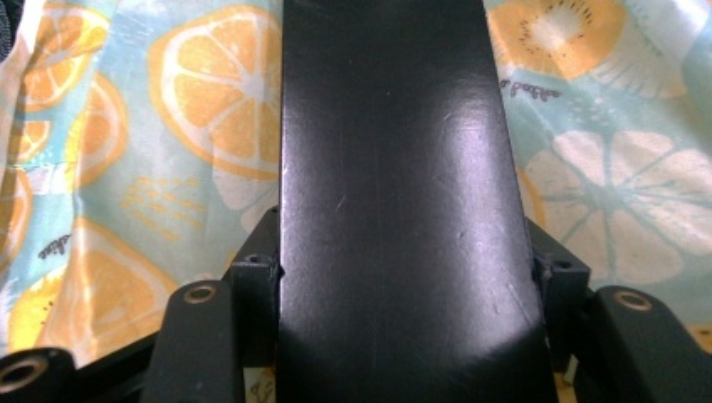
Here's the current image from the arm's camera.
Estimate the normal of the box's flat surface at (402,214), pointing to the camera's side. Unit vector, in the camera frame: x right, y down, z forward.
[0.03, -0.34, -0.94]
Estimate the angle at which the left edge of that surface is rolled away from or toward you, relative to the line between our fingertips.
1 degree toward me
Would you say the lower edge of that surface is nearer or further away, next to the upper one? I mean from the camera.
nearer
